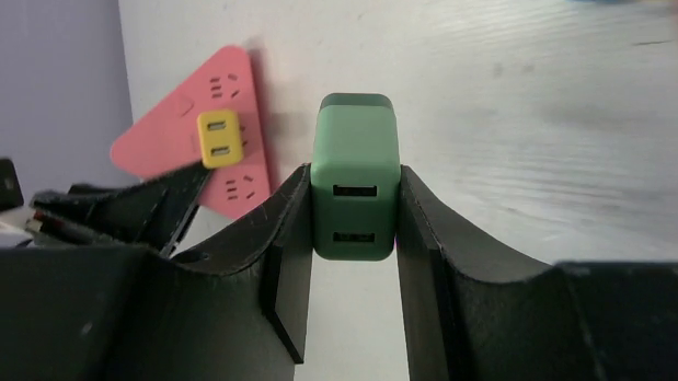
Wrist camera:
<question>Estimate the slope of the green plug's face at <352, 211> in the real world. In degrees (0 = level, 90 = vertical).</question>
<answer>47°</answer>
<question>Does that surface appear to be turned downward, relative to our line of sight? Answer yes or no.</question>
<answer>yes</answer>
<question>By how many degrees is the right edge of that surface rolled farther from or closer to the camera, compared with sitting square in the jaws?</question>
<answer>closer by 1°</answer>
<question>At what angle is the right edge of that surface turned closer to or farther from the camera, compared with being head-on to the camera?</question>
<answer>closer by 2°</answer>
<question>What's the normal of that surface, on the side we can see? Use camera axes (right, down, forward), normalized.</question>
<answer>x=-0.06, y=0.53, z=-0.85</answer>
